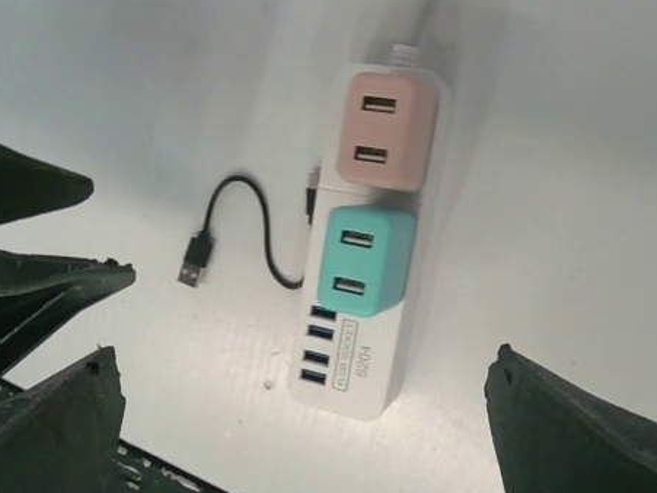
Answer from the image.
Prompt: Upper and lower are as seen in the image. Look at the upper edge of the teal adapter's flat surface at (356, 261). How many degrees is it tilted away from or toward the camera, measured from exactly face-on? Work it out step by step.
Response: Normal (right, down, forward): x=-0.35, y=0.04, z=-0.94
Result: Toward by 4°

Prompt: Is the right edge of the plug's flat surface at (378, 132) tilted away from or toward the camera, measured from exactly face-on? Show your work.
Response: Normal (right, down, forward): x=-0.37, y=0.06, z=-0.93
Result: Toward

